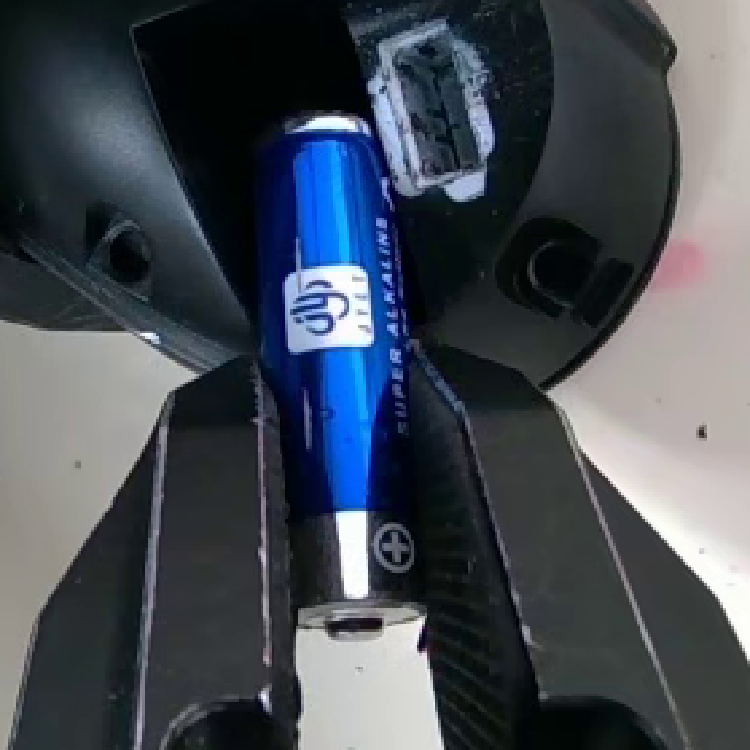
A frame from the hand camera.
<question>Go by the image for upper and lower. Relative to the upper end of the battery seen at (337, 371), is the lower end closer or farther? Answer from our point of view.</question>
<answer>Closer.</answer>
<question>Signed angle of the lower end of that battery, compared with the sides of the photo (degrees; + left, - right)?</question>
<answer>-4</answer>
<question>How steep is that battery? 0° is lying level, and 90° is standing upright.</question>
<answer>24 deg.</answer>
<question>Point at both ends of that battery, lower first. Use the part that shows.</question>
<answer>(353, 636) and (320, 113)</answer>
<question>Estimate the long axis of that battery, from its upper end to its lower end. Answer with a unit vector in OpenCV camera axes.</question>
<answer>[0.07, 0.91, -0.41]</answer>
